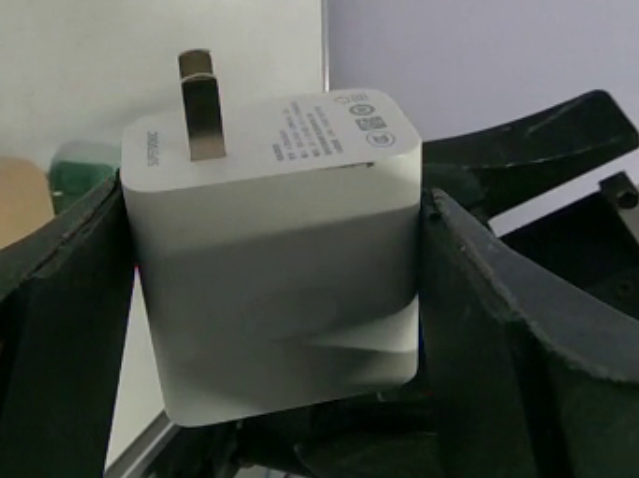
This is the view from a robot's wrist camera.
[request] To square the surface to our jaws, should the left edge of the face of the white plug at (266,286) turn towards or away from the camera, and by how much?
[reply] Turn it 12 deg away from the camera.
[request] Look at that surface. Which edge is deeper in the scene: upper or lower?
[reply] Lower.
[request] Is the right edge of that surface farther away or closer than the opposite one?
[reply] Farther away.
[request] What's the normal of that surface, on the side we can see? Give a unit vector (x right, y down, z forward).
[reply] x=0.20, y=0.56, z=-0.80
